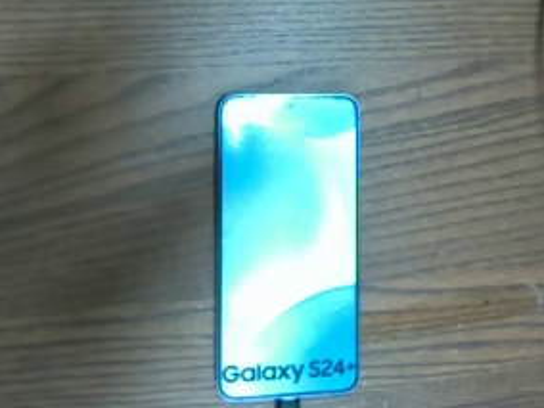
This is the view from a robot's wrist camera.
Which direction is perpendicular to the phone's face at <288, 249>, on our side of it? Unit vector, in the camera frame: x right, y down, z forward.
(0.14, 0.19, -0.97)

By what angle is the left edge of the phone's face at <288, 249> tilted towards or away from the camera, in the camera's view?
towards the camera by 10 deg

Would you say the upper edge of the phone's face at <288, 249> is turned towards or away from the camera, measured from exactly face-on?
towards the camera

